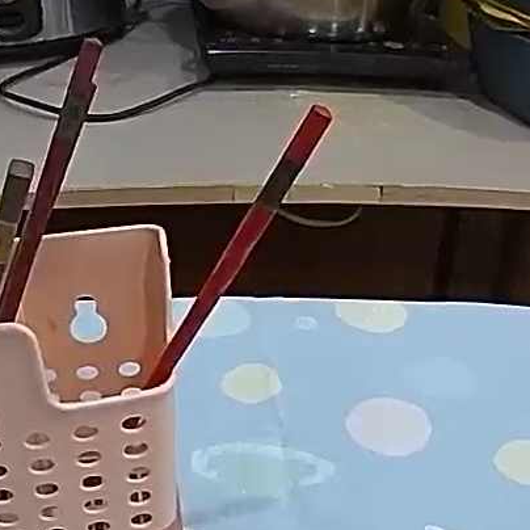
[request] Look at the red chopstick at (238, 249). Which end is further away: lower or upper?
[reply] lower
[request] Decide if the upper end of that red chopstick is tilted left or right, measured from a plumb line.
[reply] right
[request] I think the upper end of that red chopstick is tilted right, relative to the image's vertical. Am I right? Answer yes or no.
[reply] yes
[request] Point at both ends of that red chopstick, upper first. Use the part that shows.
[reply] (325, 107) and (149, 390)
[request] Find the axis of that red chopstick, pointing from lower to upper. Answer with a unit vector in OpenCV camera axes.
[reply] x=0.51, y=-0.78, z=-0.37
